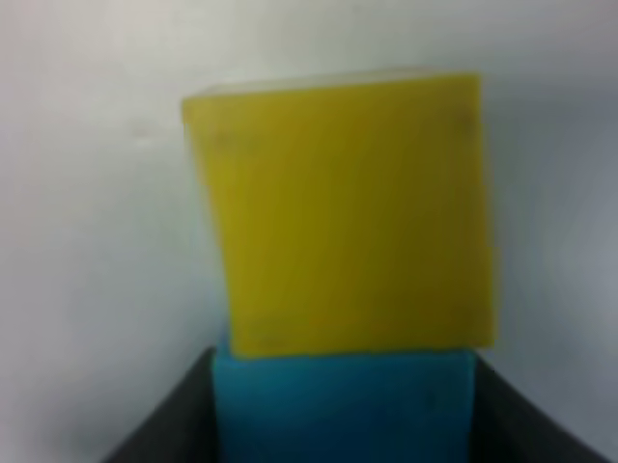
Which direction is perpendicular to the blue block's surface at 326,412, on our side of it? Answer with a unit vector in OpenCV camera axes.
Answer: [-0.03, 0.21, -0.98]
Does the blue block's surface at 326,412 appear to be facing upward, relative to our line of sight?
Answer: No
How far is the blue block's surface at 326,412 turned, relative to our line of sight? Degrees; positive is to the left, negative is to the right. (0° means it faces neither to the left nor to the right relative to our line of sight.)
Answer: 0
